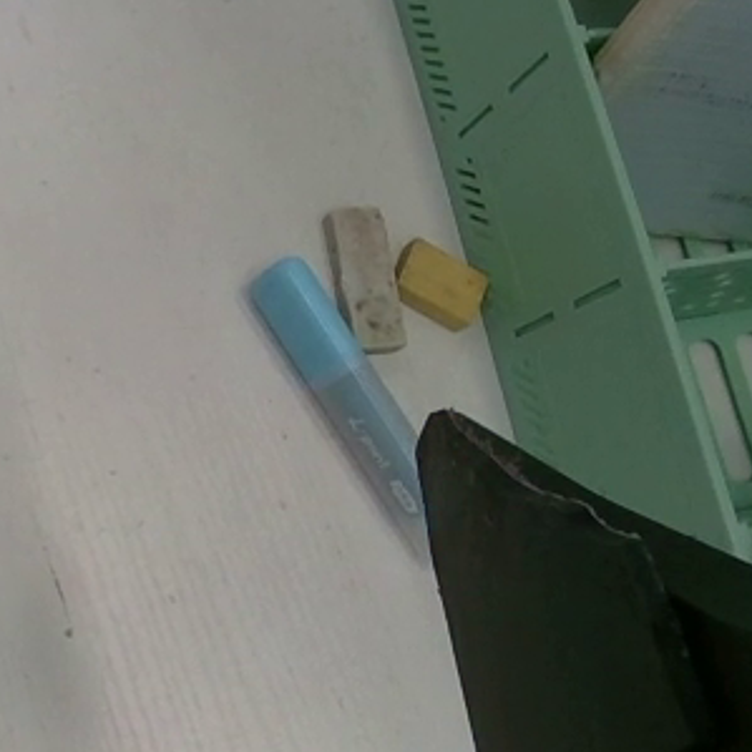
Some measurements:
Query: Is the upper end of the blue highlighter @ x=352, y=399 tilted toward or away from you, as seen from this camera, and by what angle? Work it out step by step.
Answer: Ends: upper x=273, y=264; lower x=433, y=538
Axis, lower to upper (right, down, forward): [-0.50, -0.87, -0.04]
Result: Toward by 3°.
